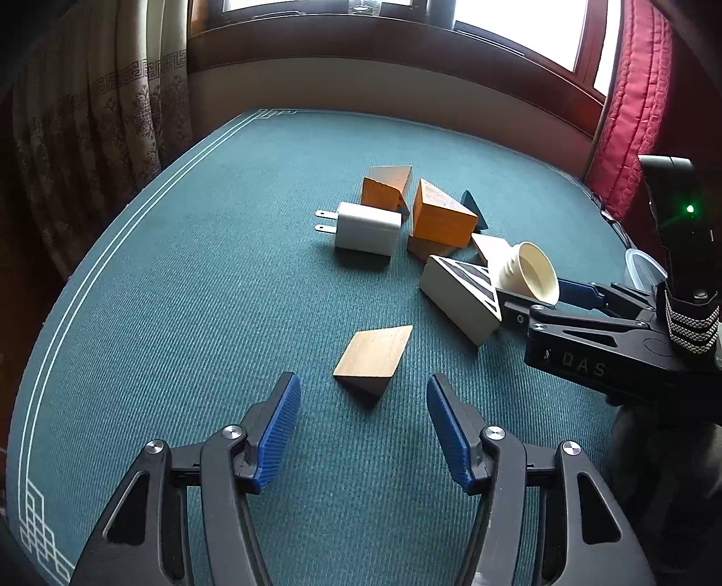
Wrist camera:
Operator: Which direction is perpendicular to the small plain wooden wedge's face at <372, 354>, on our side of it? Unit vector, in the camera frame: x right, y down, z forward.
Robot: (-0.37, -0.73, -0.57)
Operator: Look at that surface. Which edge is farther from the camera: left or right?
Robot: Left.
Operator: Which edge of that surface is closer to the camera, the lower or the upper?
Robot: Lower.
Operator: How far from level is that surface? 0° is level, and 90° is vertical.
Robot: 31°.
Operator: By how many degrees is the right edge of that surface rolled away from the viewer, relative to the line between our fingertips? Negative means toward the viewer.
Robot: -22
